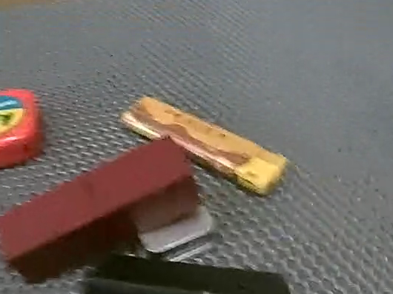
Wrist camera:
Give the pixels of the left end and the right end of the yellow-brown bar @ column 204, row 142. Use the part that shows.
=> column 126, row 104 and column 281, row 182
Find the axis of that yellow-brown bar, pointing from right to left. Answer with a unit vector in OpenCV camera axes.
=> [-0.83, -0.42, 0.37]
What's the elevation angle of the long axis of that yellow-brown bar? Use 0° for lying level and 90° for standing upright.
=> 1 degree
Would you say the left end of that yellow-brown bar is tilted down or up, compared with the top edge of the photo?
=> up
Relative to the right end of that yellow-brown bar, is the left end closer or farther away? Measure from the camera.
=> farther away
